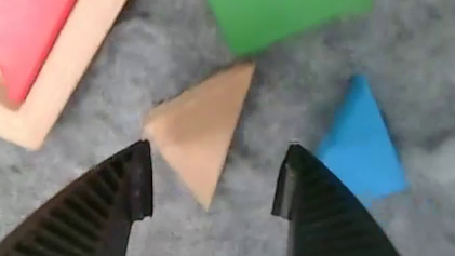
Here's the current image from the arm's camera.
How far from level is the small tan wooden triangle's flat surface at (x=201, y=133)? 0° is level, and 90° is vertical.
5°
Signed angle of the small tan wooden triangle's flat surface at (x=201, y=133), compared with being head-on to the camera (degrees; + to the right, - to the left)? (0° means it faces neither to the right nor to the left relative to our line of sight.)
4
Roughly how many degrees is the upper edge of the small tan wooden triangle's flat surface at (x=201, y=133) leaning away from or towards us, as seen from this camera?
towards by 29°
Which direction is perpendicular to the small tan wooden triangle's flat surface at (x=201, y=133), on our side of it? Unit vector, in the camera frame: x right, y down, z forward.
[0.11, 0.48, -0.87]
